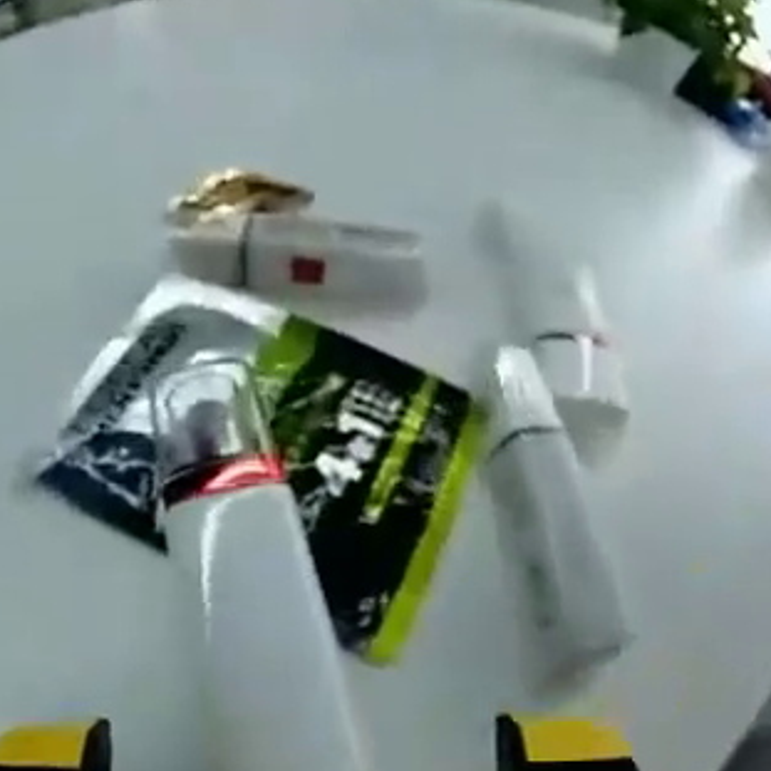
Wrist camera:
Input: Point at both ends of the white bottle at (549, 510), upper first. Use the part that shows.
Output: (490, 352) and (592, 672)
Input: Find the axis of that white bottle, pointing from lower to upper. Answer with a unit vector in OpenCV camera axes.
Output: x=-0.22, y=-0.79, z=0.57
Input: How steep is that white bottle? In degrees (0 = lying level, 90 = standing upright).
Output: 1 deg
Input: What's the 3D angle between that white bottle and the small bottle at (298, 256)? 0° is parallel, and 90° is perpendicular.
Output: 77 deg
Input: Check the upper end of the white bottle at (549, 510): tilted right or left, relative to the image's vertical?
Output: Left
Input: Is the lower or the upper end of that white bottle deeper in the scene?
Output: The upper end
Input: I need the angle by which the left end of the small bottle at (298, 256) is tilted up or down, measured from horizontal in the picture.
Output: 6 deg up
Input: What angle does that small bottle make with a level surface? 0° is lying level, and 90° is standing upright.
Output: 1 deg
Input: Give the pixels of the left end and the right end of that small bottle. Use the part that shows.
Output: (168, 249) and (428, 274)
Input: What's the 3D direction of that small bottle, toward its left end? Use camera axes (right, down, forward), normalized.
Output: x=-0.98, y=-0.13, z=-0.15
